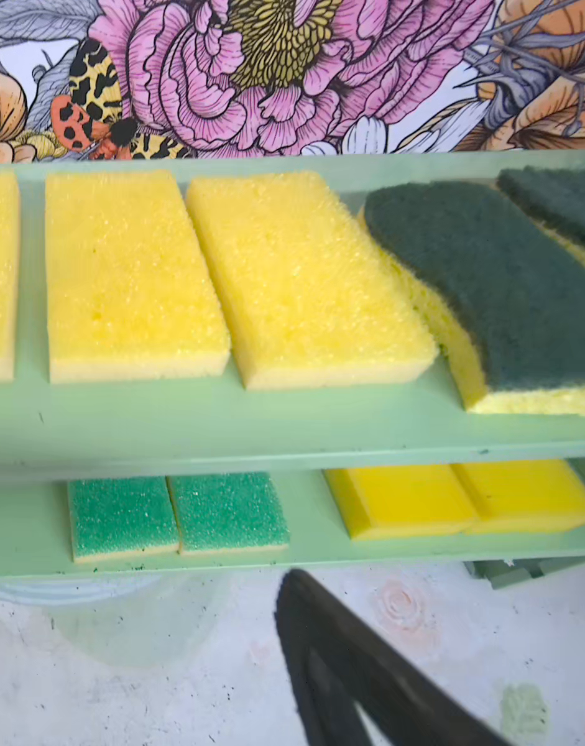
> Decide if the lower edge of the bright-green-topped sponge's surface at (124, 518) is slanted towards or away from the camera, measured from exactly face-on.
towards
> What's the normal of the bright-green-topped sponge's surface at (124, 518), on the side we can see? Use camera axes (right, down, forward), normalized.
x=0.37, y=-0.54, z=-0.75
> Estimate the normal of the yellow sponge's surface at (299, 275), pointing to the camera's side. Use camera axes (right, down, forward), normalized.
x=0.36, y=-0.58, z=-0.73
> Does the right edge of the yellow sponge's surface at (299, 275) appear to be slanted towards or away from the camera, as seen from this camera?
away
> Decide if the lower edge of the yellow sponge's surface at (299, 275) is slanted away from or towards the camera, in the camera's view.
towards
